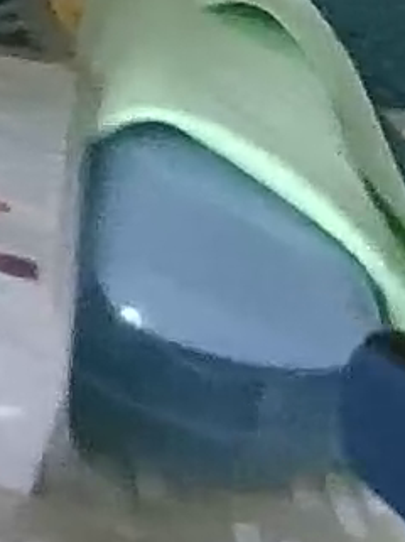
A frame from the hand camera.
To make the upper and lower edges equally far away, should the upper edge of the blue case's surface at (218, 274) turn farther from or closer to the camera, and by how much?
Turn it 54 degrees closer to the camera.
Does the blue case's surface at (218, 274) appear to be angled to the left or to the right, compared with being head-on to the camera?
Right.
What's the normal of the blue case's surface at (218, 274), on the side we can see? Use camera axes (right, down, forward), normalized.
[0.31, -0.77, -0.56]
